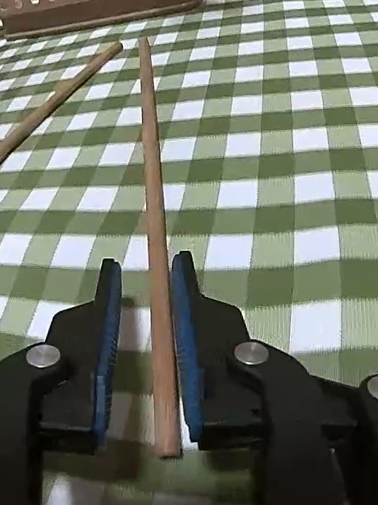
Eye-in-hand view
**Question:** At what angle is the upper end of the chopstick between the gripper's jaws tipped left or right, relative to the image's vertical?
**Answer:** left by 4 degrees

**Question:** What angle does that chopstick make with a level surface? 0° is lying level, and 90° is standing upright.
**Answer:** 3 degrees

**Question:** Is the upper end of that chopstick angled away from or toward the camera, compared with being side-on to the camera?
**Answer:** away from the camera

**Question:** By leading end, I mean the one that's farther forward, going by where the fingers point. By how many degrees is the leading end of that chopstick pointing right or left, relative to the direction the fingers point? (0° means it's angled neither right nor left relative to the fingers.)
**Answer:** left by 1 degree

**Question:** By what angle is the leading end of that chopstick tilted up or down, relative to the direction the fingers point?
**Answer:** up by 23 degrees

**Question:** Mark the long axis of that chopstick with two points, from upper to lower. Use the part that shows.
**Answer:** (143,37) and (169,457)

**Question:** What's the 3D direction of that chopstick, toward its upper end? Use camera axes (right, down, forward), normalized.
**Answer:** [-0.10, -0.76, 0.65]

